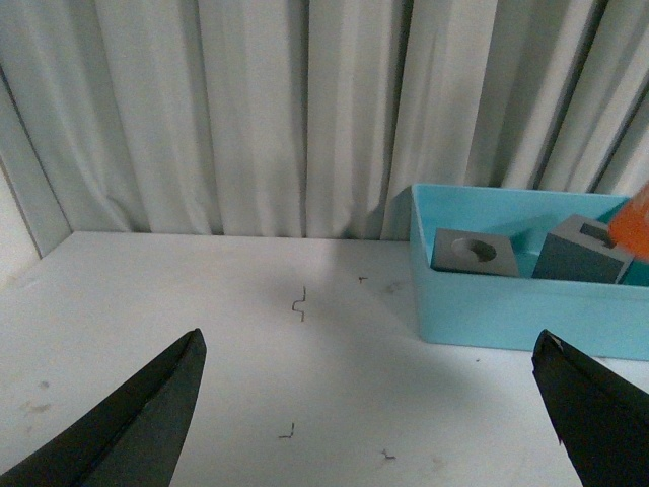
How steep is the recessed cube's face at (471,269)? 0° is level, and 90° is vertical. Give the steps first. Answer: Normal (right, down, forward): (-0.06, -0.81, -0.58)
Up: (0.01, -0.85, -0.52)
Result: 5 deg
